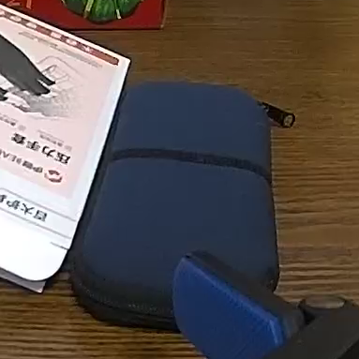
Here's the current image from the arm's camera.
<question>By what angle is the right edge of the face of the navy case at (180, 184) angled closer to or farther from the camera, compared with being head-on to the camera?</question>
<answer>farther by 7 degrees</answer>
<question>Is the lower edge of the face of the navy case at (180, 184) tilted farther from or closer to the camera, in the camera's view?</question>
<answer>closer</answer>
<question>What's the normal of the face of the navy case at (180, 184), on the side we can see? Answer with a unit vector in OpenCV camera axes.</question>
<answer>x=0.07, y=-0.79, z=-0.61</answer>
